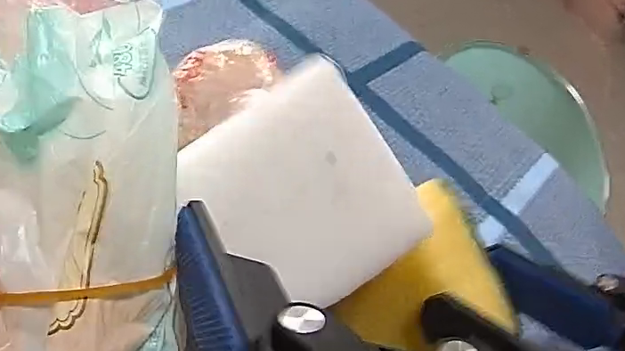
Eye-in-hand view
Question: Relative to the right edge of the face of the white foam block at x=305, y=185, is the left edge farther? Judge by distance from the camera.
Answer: no

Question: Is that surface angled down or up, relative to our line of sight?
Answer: down

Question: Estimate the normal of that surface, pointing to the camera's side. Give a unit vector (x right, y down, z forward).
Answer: [0.31, 0.15, -0.94]

